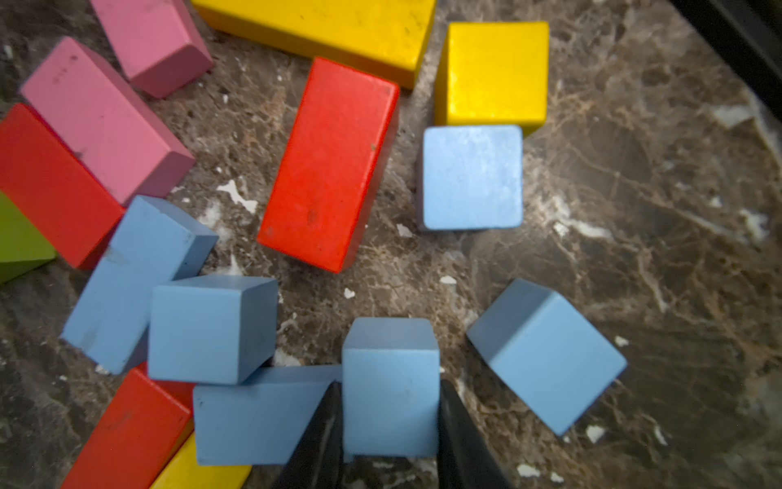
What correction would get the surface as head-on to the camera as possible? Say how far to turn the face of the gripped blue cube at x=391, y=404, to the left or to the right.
0 deg
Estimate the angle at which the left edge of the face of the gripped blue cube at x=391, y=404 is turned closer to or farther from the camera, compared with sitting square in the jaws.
Farther from the camera by 1 deg
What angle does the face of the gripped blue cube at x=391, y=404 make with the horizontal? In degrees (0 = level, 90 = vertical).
2 deg
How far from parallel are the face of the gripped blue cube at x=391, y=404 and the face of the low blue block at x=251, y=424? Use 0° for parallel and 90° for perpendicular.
2 deg
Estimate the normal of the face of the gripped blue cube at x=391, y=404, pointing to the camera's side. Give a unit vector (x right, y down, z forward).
(0.00, 0.00, -1.00)
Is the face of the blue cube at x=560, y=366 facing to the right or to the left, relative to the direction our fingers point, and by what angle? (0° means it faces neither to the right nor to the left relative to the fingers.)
To the left by 3 deg
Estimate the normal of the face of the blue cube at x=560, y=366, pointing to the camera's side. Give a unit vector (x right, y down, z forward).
(-0.02, 0.02, -1.00)
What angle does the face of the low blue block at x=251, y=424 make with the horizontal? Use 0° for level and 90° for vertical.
0 deg
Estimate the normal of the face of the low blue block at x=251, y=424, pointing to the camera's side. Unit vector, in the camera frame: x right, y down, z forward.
(-0.02, 0.04, -1.00)
